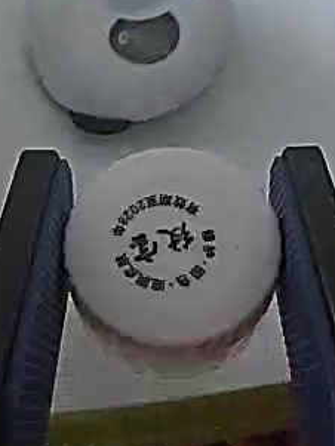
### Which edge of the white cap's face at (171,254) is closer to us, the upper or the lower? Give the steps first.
Normal (right, down, forward): (0.01, -0.32, -0.95)
Result: the lower edge

